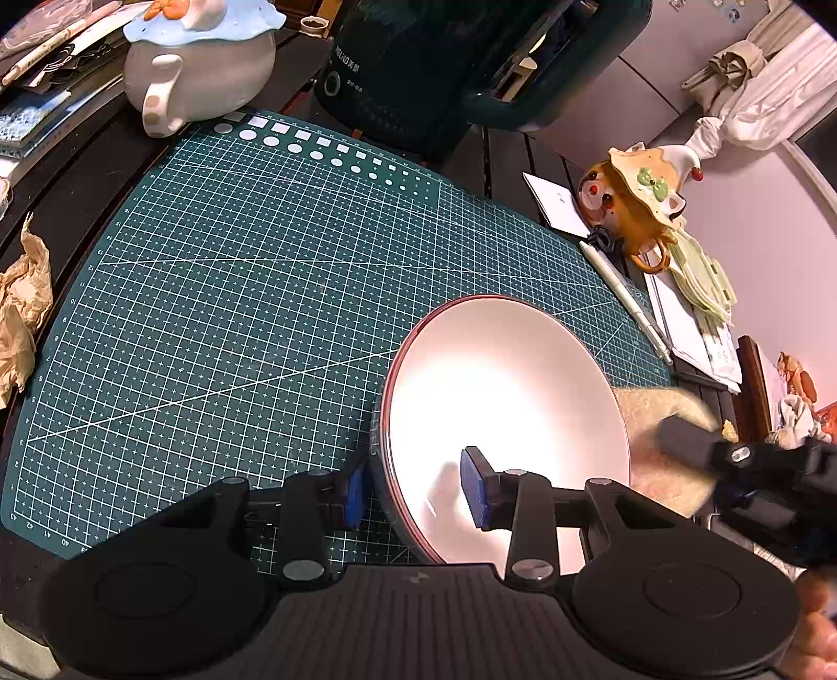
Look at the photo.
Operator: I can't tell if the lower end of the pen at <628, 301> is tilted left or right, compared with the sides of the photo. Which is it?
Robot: right
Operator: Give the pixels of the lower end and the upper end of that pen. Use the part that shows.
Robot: <671, 365> and <580, 240>
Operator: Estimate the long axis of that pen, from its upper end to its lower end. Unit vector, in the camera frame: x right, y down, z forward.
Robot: (0.64, 0.76, -0.07)
